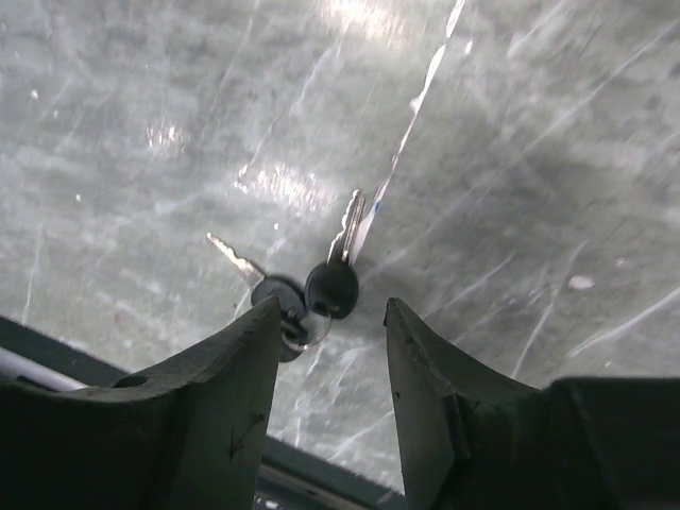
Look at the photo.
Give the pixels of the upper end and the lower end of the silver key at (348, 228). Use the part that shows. (361, 191) and (335, 265)
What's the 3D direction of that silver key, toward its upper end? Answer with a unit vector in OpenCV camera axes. x=0.32, y=-0.88, z=-0.36
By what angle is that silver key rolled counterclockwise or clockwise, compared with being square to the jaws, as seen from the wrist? 22° clockwise
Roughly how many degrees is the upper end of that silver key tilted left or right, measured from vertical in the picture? 20° right
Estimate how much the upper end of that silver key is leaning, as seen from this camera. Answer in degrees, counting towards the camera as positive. 18
